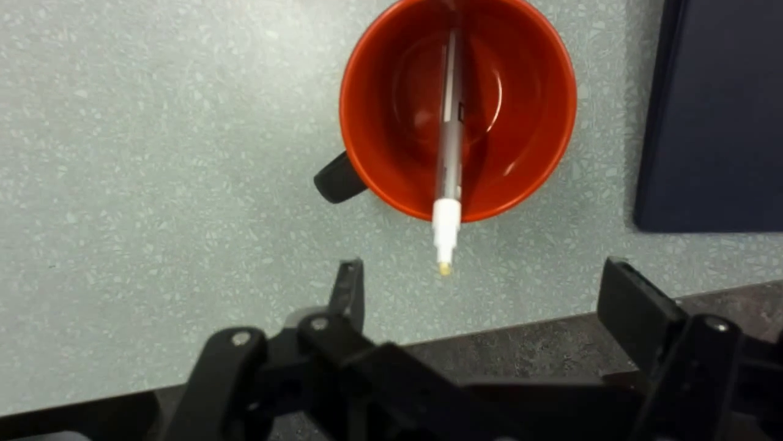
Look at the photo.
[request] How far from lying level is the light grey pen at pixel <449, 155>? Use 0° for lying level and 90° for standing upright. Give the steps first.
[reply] Ends: upper <456, 26>; lower <443, 275>
Axis, lower to upper (right, down, forward): x=0.10, y=-0.90, z=0.42
Up: x=-0.08, y=0.35, z=-0.93
Result: 46°
